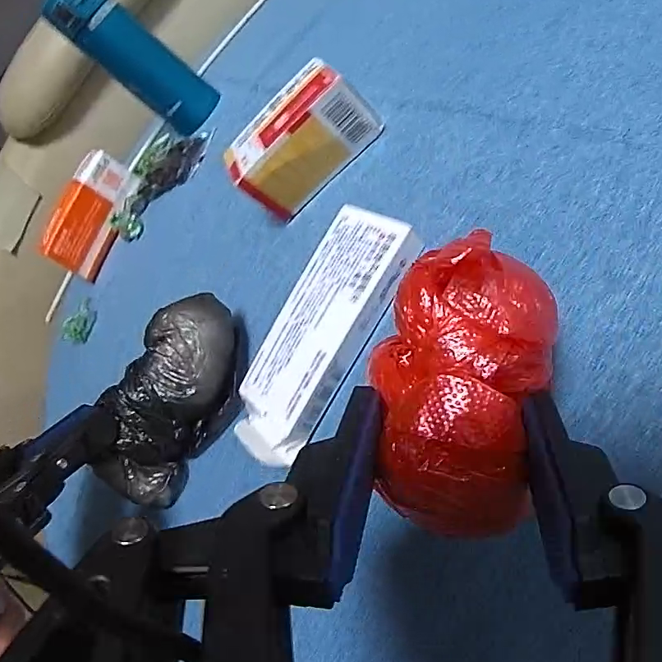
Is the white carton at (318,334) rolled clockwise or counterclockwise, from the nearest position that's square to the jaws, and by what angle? 31 deg CW
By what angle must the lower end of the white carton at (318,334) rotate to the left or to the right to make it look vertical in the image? Turn it 29 deg right
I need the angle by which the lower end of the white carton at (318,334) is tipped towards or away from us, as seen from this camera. 0 deg
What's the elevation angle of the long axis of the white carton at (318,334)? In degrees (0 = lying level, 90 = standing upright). 0 deg
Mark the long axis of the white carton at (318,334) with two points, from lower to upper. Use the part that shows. (252,457) and (387,213)
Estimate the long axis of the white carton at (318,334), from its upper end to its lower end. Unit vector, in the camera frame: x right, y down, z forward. x=-0.49, y=0.87, z=-0.01
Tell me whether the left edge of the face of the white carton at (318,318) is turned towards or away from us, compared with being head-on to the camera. Away
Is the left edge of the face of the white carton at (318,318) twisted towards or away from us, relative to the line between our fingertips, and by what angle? 27 deg away
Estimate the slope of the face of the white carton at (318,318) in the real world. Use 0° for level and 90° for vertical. 2 deg
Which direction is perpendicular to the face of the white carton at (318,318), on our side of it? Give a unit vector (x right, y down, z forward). x=-0.62, y=-0.37, z=-0.69
